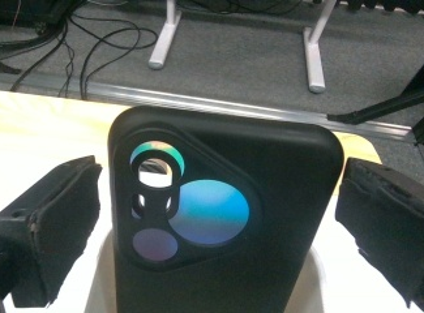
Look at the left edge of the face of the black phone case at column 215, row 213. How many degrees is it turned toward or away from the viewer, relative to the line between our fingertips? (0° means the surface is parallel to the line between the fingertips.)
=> away from the viewer by 1 deg
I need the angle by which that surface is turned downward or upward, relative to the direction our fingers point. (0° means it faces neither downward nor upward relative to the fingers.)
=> downward by 7 deg
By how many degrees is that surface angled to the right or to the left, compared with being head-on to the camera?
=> to the right by 5 deg
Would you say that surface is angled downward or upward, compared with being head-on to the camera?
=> downward
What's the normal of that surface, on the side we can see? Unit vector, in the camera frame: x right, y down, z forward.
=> [0.06, 0.42, -0.91]
